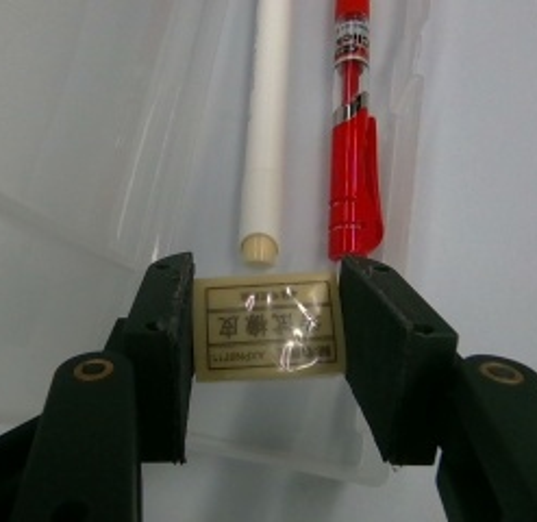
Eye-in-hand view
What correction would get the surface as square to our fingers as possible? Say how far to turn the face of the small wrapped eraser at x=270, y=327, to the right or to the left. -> Turn it left by 2°.
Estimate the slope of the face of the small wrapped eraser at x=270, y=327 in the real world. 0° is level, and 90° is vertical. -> 11°.
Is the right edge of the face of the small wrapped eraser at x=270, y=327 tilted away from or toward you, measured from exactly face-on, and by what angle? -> Away by 7°.
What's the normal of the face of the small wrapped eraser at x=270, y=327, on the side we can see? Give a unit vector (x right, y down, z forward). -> [0.12, -0.11, -0.99]
